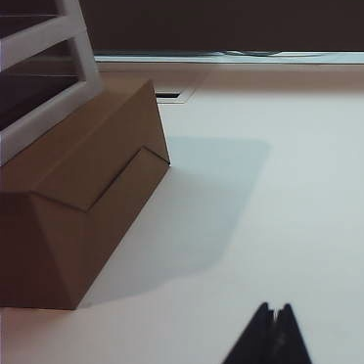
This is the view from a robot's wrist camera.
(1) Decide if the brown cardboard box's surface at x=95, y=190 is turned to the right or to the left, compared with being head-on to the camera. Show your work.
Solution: Normal (right, down, forward): [0.94, 0.02, -0.35]
Result: To the right
